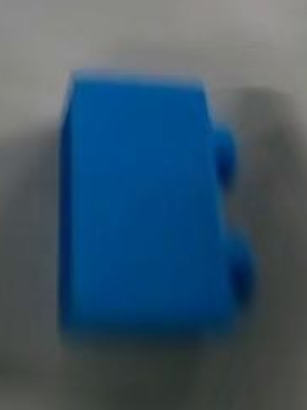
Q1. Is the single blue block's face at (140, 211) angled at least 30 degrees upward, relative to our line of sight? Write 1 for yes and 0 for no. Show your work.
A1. Normal (right, down, forward): [0.14, -0.29, -0.95]
Result: 0

